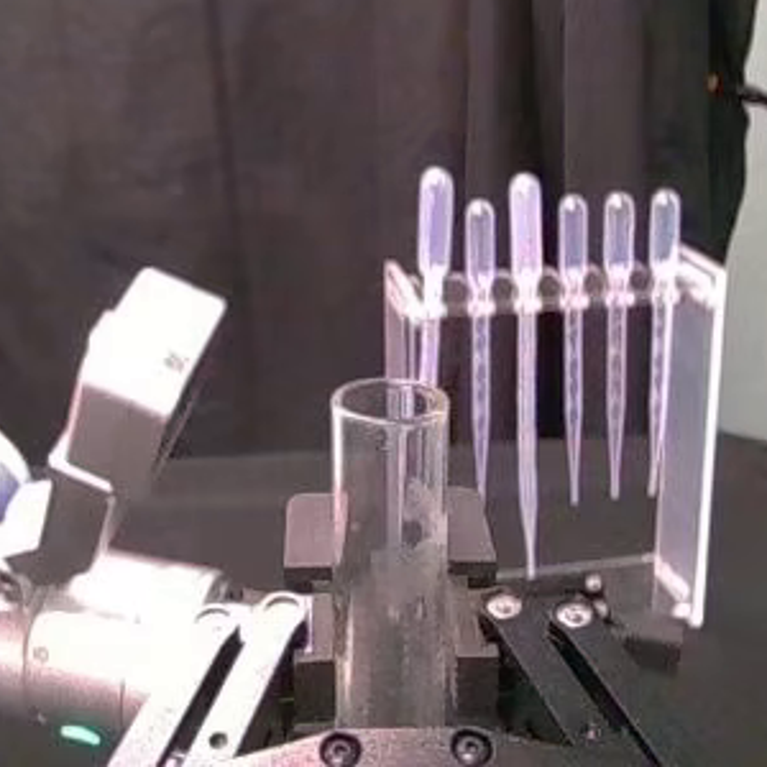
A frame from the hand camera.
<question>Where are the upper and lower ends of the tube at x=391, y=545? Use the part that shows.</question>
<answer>x=399, y=379 and x=382, y=728</answer>
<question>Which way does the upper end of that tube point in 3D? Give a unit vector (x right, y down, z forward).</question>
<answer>x=0.05, y=-0.99, z=-0.15</answer>
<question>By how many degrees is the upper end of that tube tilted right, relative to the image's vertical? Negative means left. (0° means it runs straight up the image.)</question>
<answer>3</answer>
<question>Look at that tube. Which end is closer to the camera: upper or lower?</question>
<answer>upper</answer>
